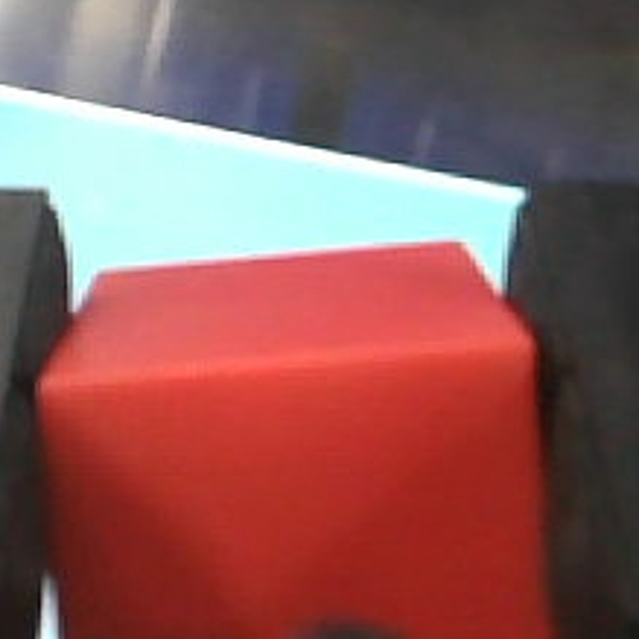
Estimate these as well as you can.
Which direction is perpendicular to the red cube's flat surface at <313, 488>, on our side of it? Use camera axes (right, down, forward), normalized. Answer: [0.10, 0.39, -0.92]
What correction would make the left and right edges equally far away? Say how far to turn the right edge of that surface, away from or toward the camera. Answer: turn it 6° toward the camera
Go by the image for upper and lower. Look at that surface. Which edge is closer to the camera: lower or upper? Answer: the upper edge
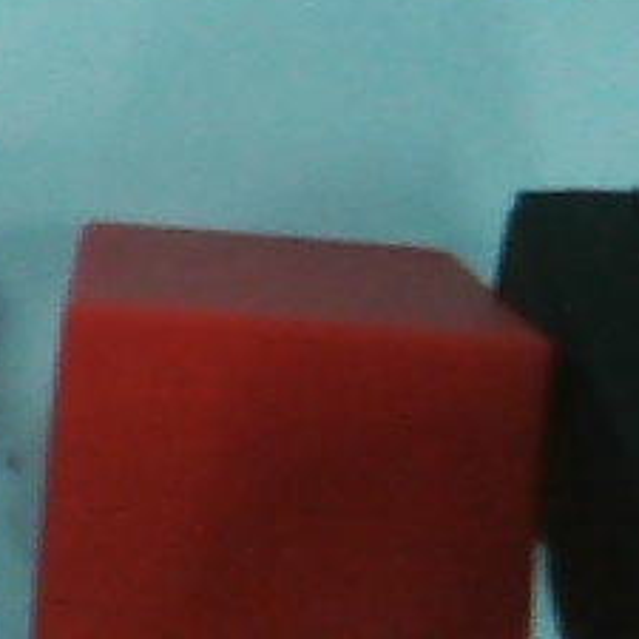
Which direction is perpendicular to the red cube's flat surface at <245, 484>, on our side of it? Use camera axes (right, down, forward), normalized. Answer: [0.13, 0.21, -0.97]
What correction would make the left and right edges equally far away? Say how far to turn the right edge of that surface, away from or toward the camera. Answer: turn it 5° toward the camera
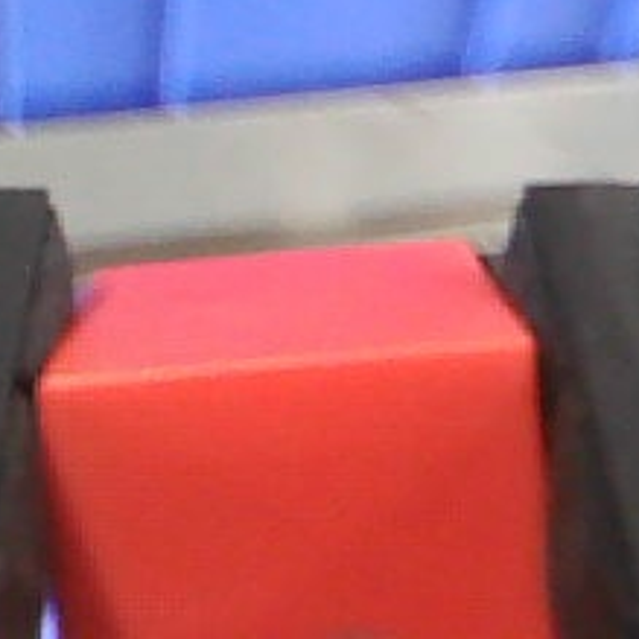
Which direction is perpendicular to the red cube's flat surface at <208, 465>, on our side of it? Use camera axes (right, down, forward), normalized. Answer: [0.13, 0.48, -0.87]
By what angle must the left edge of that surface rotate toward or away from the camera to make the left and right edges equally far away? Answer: turn it 4° away from the camera
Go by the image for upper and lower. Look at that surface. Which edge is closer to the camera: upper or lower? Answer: the upper edge
